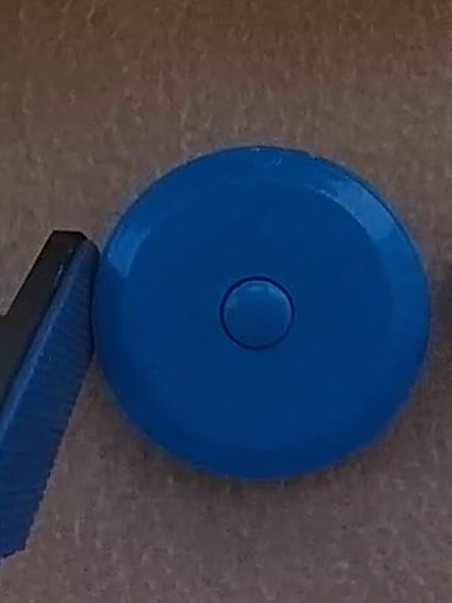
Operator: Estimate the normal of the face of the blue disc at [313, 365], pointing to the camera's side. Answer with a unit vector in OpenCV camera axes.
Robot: x=-0.08, y=0.05, z=-1.00
